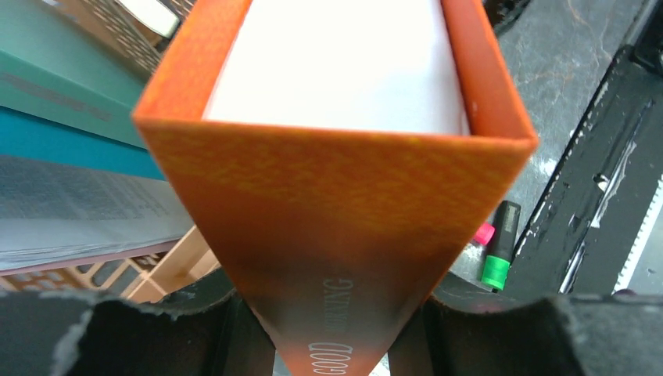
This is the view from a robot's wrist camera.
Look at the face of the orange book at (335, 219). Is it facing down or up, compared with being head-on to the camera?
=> Down
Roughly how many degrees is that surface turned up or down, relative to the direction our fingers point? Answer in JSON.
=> {"direction": "down", "degrees": 1}
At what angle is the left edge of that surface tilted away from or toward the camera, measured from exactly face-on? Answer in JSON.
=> {"direction": "away", "degrees": 7}
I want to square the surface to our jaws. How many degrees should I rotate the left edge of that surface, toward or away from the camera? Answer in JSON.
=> {"turn": "toward", "degrees": 4}
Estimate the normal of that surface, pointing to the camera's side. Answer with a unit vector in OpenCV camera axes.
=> (-0.07, 0.78, -0.62)
